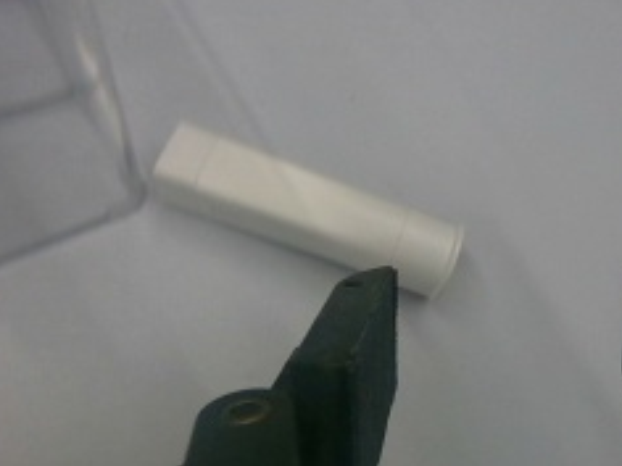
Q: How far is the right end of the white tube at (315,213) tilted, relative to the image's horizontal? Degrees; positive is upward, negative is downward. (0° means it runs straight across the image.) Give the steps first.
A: Ends: right (454,260); left (157,159)
Result: -19
